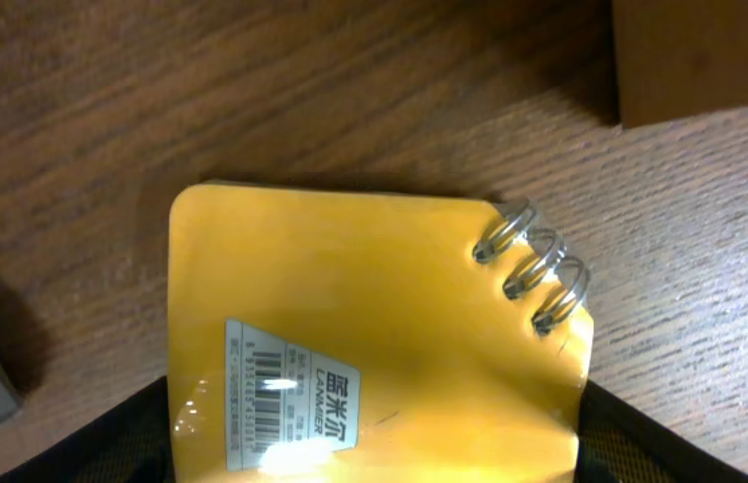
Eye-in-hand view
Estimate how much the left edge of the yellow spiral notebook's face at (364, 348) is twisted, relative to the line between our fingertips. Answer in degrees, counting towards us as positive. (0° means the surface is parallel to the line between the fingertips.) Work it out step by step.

Normal (right, down, forward): [0.01, 0.04, -1.00]
Line between the fingertips: [1.00, 0.01, 0.00]
Result: 0

